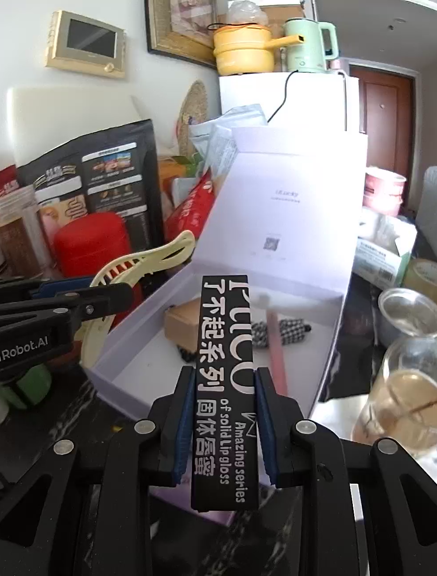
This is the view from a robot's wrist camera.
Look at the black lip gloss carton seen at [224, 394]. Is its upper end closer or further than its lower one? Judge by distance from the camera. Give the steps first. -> Ends: upper [224, 274]; lower [225, 512]
Axis, lower to upper (right, down, forward): [0.01, -0.71, 0.70]
Result: further
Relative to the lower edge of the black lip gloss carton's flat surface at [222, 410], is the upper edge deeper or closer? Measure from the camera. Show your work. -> Normal (right, down, forward): [-0.03, -0.70, -0.71]
Result: deeper
